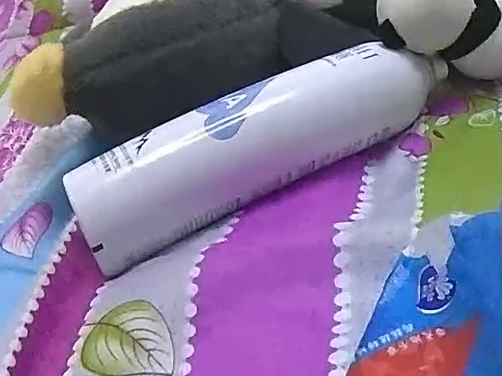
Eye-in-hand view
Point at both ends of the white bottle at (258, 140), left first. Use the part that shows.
(84, 235) and (443, 61)

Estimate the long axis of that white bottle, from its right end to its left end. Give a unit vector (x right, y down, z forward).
x=-0.87, y=0.43, z=-0.24

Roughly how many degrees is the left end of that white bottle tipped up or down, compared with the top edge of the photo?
down by 26 deg

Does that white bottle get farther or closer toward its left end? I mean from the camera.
closer

